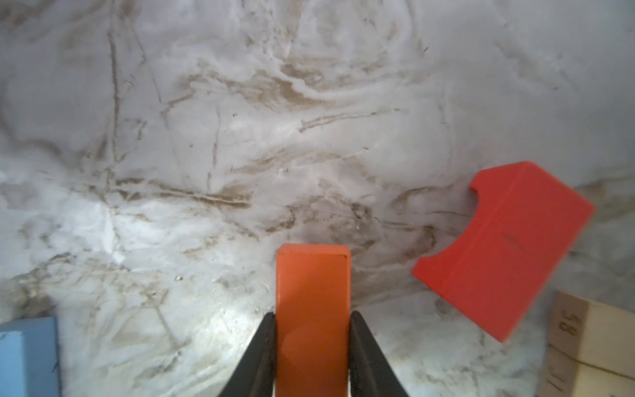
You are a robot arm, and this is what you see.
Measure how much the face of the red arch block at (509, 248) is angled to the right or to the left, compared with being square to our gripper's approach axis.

Left by 5 degrees.

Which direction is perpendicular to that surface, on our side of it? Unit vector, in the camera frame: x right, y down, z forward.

(-0.05, -0.04, -1.00)

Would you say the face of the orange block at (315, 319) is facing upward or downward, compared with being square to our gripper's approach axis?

Up.

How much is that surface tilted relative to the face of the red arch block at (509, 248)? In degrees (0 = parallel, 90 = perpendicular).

3 degrees.

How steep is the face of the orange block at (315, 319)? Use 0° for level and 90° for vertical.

3 degrees.

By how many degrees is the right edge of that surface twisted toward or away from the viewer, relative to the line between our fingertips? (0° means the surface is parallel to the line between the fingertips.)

Toward by 2 degrees.

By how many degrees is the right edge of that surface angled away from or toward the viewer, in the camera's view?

Toward by 1 degree.

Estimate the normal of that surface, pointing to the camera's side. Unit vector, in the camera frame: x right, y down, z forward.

(-0.01, -0.05, -1.00)

